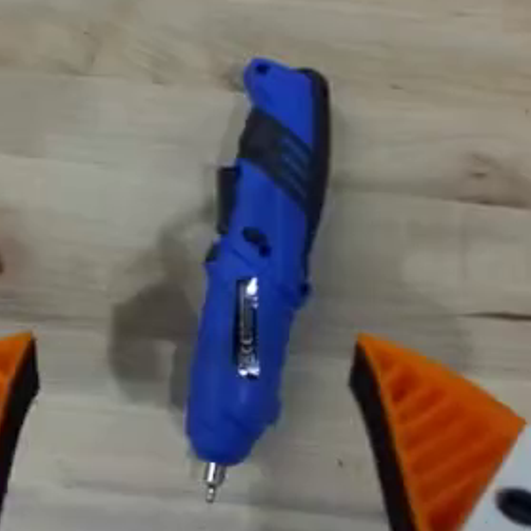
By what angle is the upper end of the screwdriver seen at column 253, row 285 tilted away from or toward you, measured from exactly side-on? 1° away
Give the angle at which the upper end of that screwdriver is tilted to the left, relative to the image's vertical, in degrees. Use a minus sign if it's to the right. -12
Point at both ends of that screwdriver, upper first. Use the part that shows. column 299, row 64 and column 209, row 497
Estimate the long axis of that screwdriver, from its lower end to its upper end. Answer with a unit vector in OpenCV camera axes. (0.20, -0.98, 0.05)
